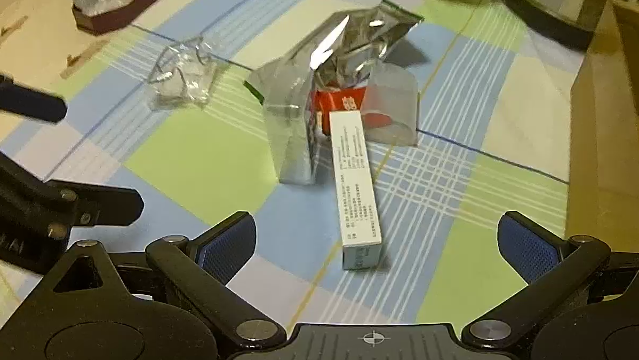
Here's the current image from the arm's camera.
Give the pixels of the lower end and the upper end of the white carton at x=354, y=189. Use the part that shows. x=366, y=268 and x=343, y=110
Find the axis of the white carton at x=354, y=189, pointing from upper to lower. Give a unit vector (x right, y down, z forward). (0.06, 0.81, -0.58)
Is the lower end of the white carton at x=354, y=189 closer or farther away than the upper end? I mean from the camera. closer
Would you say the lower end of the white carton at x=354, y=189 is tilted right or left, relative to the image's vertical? right
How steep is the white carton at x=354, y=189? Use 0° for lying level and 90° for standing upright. 2 deg
